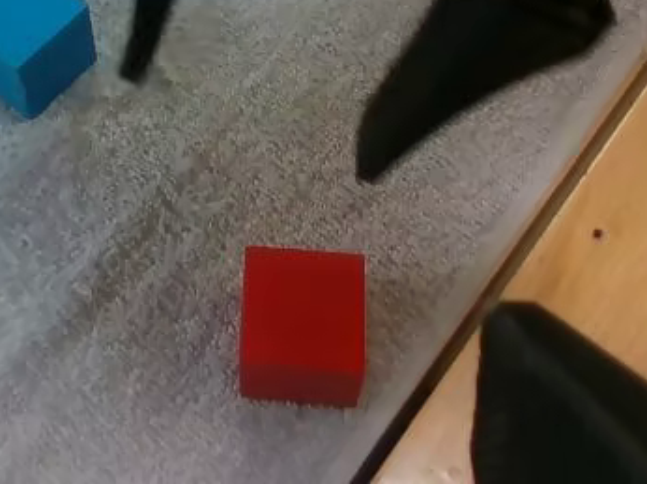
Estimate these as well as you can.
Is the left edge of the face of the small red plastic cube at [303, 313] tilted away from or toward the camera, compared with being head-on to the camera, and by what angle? 3° away from the camera
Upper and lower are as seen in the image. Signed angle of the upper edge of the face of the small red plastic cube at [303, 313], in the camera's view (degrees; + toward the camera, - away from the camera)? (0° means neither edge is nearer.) -4
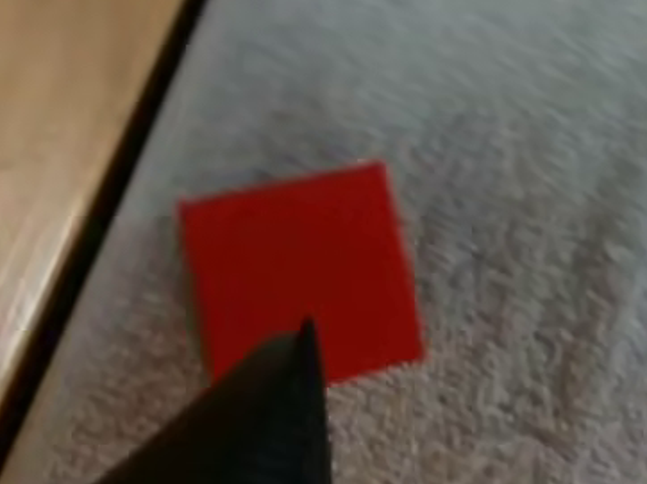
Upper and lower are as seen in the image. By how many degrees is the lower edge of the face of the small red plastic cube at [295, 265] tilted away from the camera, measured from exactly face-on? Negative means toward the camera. -10
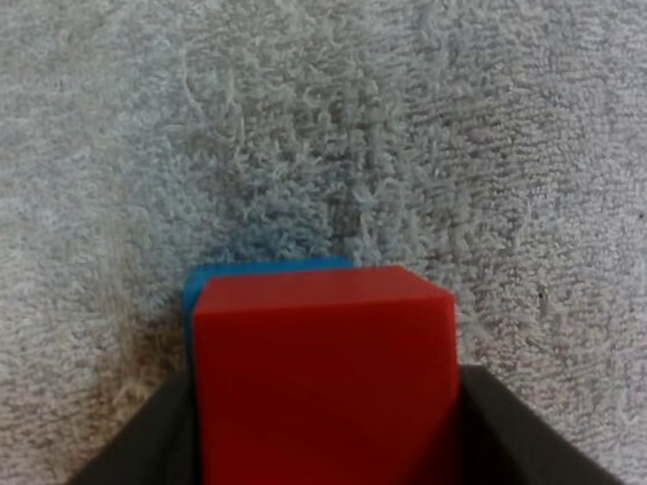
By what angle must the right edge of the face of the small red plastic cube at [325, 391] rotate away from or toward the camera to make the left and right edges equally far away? turn it 7° toward the camera
